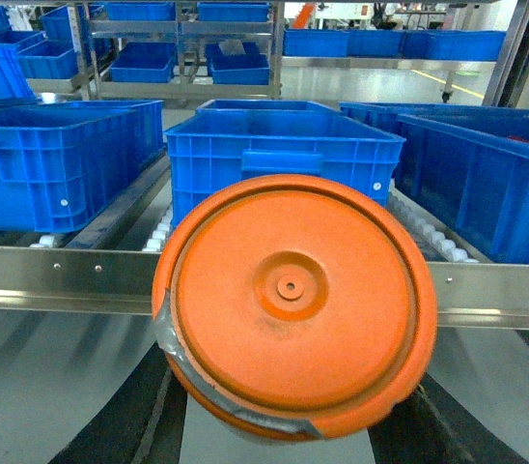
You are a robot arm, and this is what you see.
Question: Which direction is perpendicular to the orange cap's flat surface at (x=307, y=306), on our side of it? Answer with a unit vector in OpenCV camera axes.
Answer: [0.06, -0.24, -0.97]

